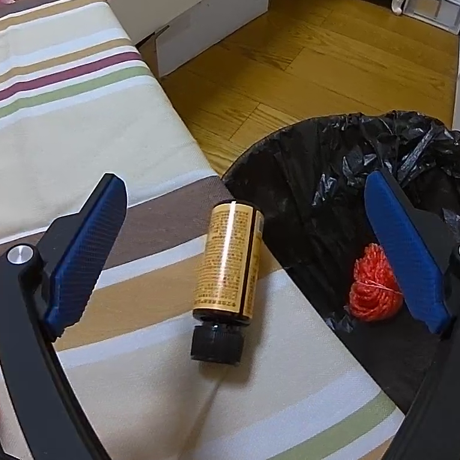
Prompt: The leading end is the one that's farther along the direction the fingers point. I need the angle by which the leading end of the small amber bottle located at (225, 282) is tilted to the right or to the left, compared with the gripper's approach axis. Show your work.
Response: Ends: upper (235, 200); lower (216, 364)
Axis, lower to upper (right, down, forward): x=0.11, y=-0.92, z=0.36
Fingers: x=0.02, y=-0.62, z=0.79
Result: right by 6 degrees

